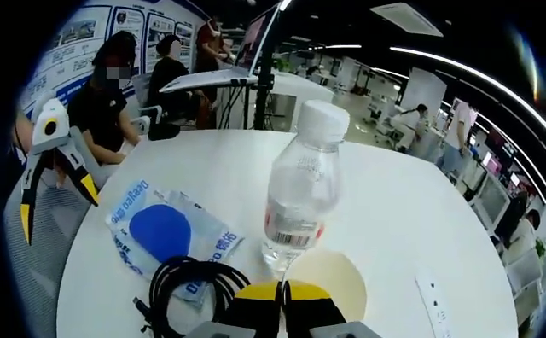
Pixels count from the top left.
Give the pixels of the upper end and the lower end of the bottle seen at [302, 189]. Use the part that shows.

[328, 102] and [273, 276]

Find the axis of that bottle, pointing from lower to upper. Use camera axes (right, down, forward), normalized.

[0.18, -0.89, -0.43]

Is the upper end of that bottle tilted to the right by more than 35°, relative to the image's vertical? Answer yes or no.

No.

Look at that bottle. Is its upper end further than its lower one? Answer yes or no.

No.

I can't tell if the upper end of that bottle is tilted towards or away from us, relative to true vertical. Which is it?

Away.

